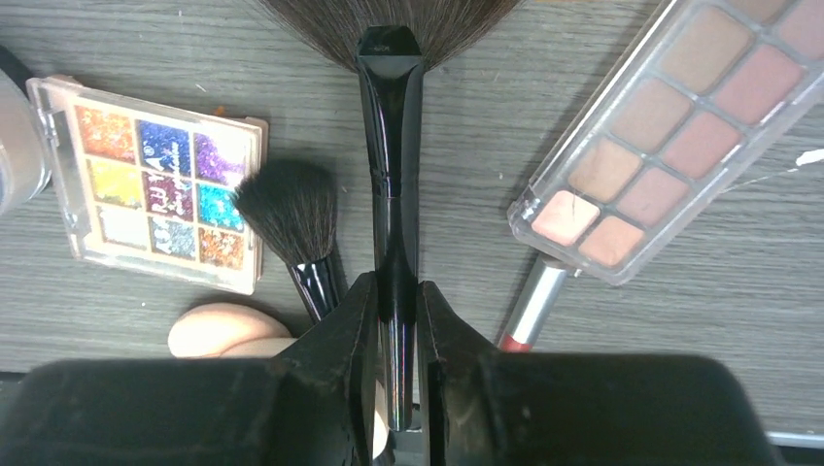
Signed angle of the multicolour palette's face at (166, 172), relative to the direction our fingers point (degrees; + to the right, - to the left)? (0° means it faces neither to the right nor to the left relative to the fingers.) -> -2
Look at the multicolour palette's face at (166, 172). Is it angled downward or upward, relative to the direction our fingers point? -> up
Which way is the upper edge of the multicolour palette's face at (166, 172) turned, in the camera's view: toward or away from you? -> toward
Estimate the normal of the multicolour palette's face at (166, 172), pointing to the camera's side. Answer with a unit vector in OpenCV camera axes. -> [-0.02, 0.55, -0.83]
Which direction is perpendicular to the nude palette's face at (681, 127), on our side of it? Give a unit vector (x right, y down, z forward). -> [-0.05, 0.51, -0.86]
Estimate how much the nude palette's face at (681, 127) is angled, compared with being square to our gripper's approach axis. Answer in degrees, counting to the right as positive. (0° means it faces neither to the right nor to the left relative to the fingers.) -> -4
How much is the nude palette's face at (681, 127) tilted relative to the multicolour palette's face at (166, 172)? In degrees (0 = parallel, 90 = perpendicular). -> 3°
